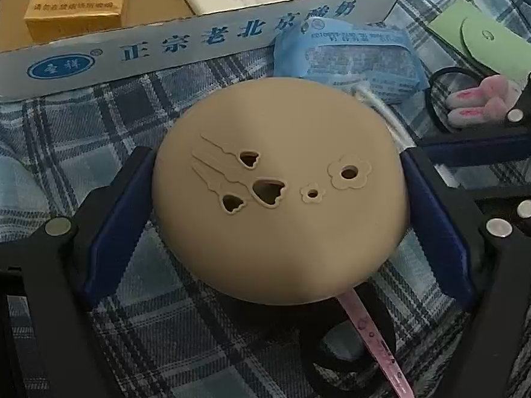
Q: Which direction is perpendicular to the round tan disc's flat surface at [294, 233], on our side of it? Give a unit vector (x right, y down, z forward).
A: x=0.01, y=-0.45, z=-0.89
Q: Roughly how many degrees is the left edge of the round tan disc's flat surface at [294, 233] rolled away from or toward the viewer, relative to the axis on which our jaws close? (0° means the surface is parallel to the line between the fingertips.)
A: 1 degree toward the viewer.
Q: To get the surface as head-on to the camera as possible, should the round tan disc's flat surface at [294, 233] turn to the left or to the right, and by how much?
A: Turn it 4 degrees to the left.
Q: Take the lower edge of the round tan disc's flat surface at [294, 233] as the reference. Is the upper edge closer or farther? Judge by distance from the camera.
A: Farther.
